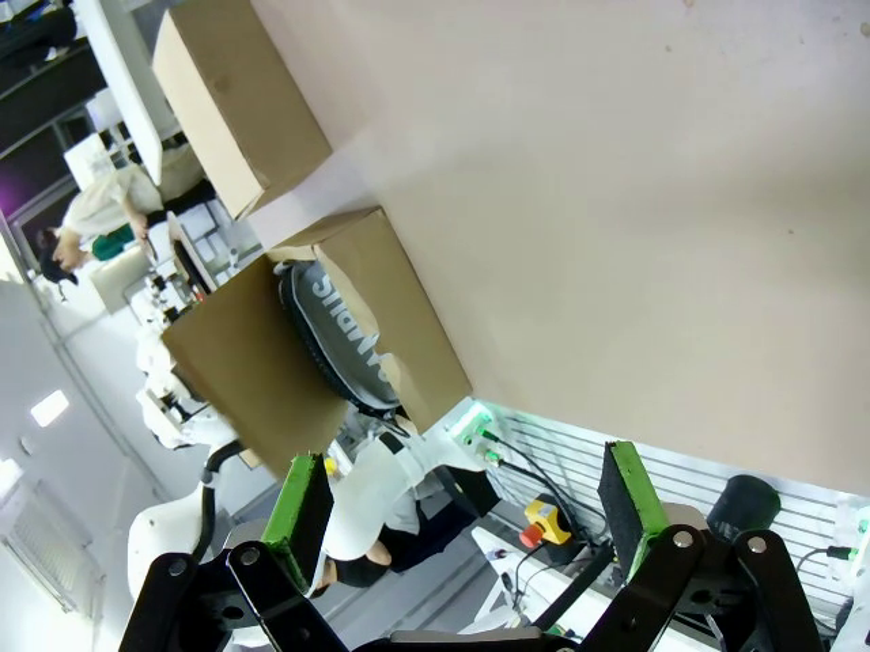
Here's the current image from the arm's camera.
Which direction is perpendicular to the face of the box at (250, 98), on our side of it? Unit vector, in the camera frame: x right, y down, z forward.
[0.47, 0.09, -0.88]
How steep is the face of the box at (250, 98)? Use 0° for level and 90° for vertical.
87 degrees.
